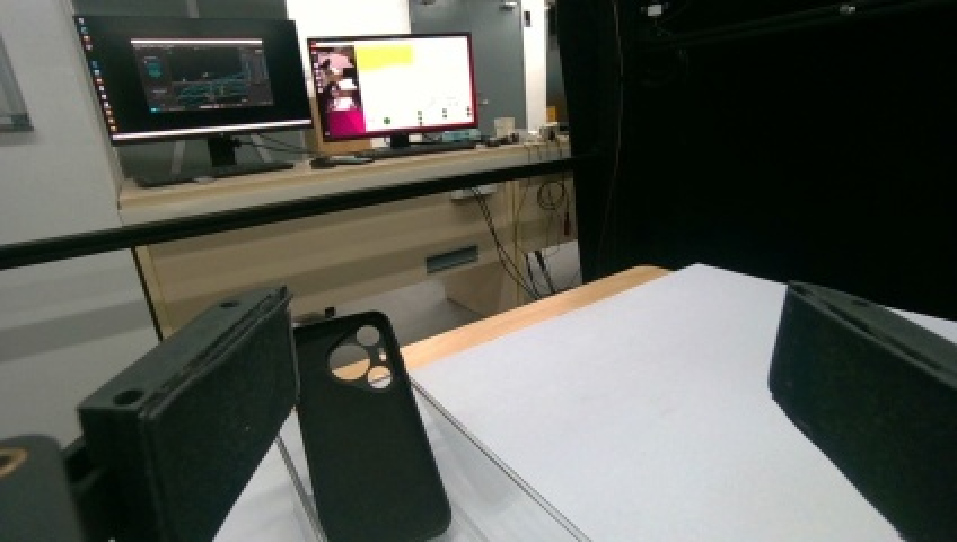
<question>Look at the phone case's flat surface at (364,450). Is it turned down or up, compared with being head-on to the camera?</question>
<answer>Up</answer>
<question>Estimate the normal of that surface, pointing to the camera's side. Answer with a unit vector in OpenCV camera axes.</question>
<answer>[0.19, -0.57, -0.80]</answer>
